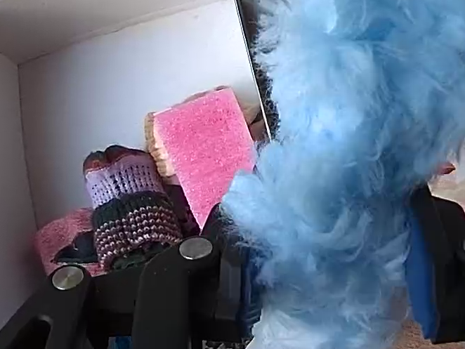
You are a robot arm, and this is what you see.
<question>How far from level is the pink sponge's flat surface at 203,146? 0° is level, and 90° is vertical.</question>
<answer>12°</answer>
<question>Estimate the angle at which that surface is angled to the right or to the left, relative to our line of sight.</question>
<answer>4° left</answer>
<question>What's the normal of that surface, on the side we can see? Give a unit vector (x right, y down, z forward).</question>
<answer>x=0.00, y=0.04, z=-1.00</answer>
